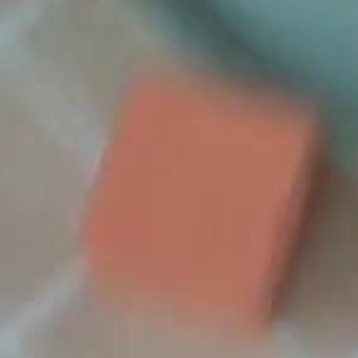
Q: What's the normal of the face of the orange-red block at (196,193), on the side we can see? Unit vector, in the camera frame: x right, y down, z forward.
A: x=-0.09, y=-0.25, z=-0.96
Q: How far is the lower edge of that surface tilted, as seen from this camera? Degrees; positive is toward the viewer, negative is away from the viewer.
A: 14
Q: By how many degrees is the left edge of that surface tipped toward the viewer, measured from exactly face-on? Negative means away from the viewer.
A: -5
